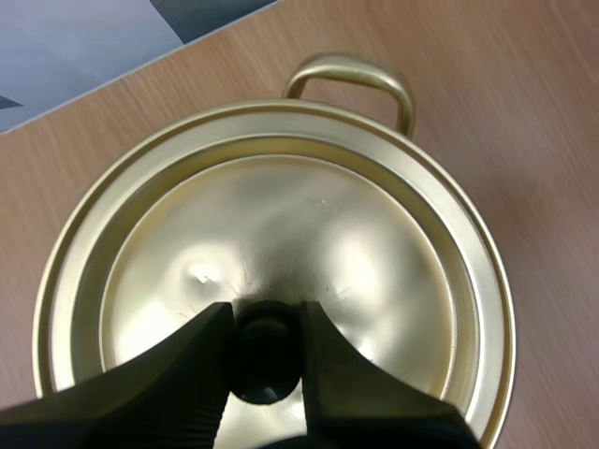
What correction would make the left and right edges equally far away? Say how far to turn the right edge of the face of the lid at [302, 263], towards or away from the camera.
Turn it 2 deg away from the camera

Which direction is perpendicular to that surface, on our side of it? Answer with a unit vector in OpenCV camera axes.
(-0.04, 0.00, -1.00)

